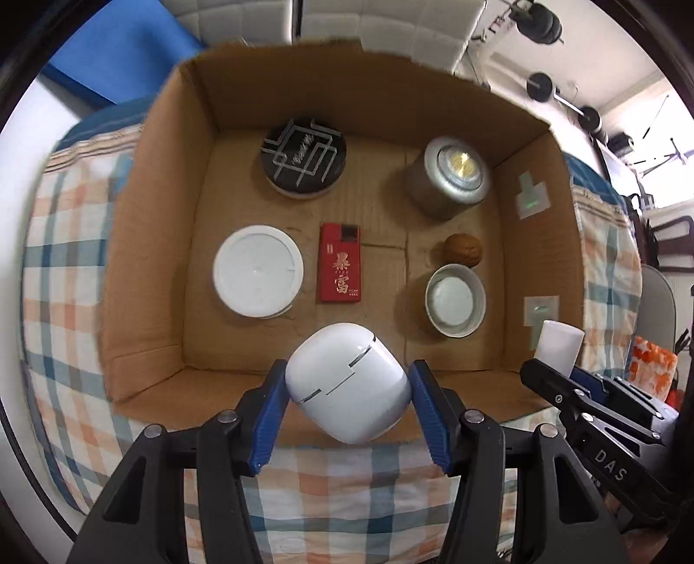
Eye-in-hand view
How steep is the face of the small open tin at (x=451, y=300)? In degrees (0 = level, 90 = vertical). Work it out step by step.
Normal (right, down, forward): (0.17, -0.12, -0.98)
Up: (0.16, -0.10, -0.98)
Result: 1°.
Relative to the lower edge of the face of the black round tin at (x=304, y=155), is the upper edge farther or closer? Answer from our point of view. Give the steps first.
Normal (right, down, forward): (0.14, -0.08, -0.99)
Result: Farther.
